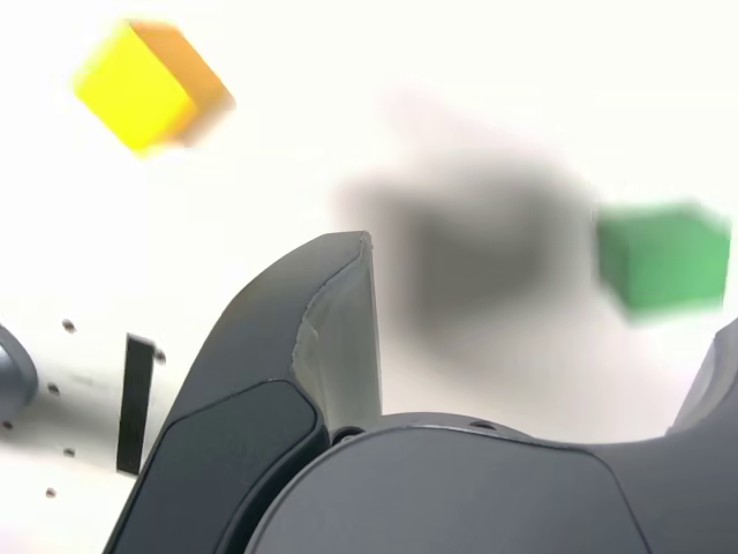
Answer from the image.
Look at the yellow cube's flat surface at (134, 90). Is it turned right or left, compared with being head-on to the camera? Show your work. Normal (right, down, forward): [-0.08, 0.46, -0.88]
Result: Left.
